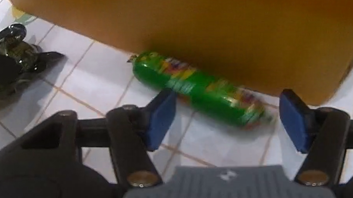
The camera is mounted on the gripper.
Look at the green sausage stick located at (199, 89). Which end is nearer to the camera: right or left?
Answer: the right end
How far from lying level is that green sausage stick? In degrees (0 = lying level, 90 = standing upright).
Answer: 1 degree
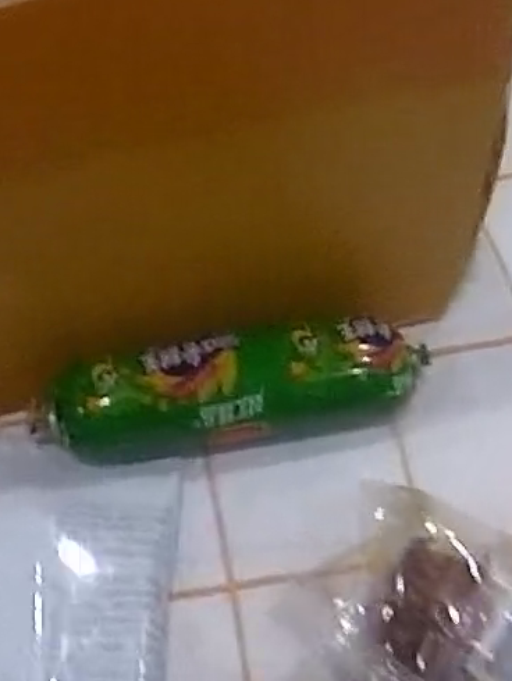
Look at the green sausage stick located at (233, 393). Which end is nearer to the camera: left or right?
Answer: the left end
